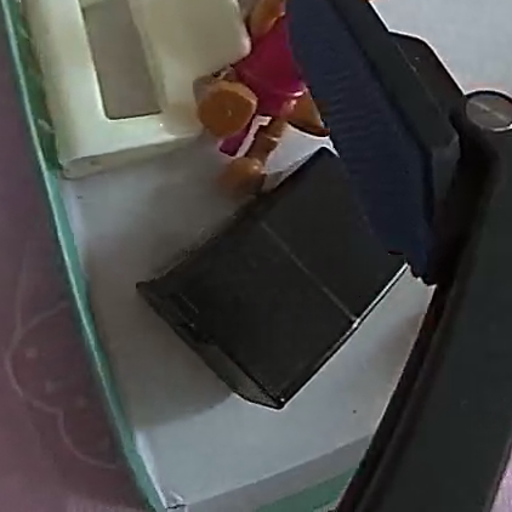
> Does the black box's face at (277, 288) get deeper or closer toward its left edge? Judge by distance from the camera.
closer
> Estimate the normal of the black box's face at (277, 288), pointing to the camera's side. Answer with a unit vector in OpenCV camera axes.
(0.35, -0.07, -0.93)
